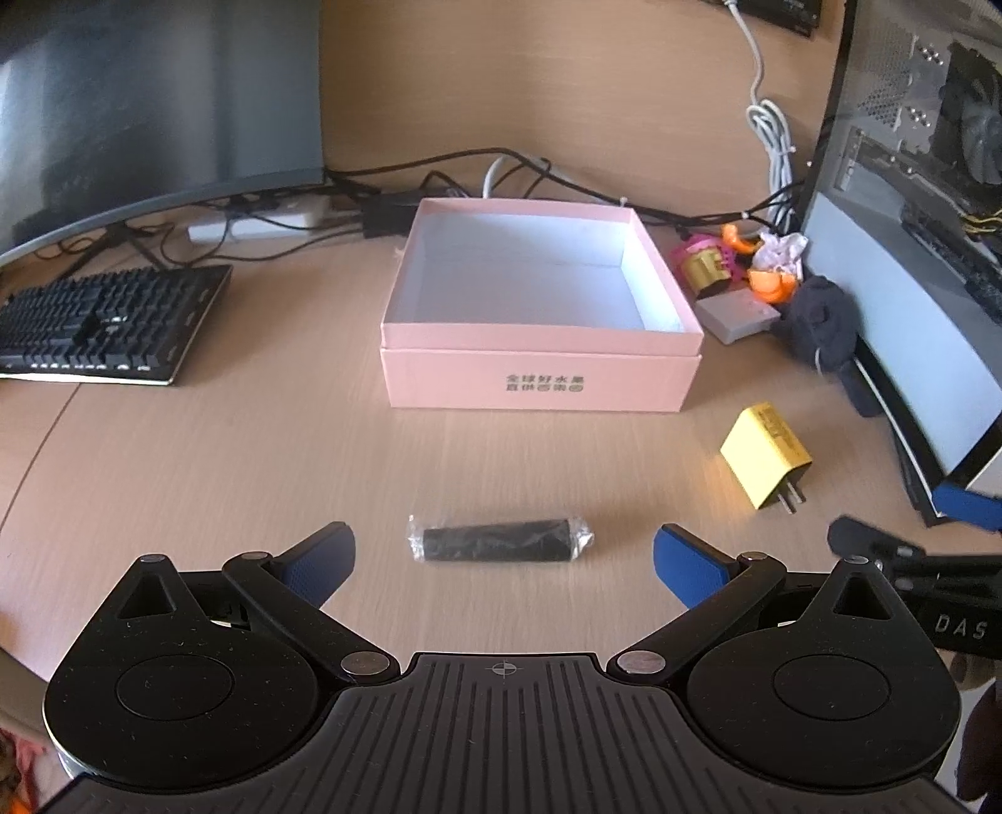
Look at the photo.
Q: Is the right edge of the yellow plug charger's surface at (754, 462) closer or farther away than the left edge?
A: closer
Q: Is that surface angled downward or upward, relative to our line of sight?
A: downward
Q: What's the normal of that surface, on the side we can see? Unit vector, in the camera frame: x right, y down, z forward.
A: x=-0.97, y=0.17, z=-0.19
